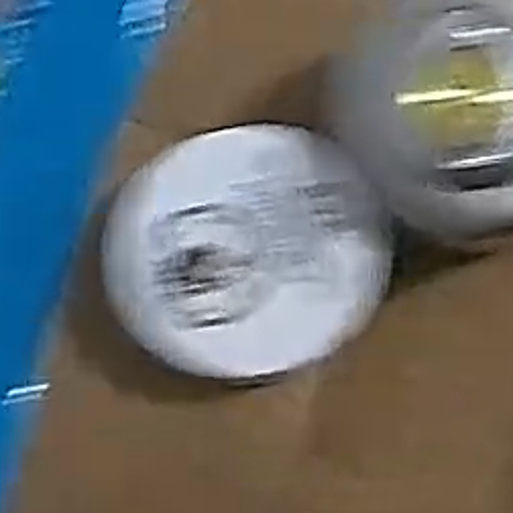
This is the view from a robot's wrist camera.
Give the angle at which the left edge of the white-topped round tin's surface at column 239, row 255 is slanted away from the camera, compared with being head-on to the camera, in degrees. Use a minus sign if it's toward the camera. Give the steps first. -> Normal (right, down, forward): [-0.09, -0.14, -0.99]
Result: 6
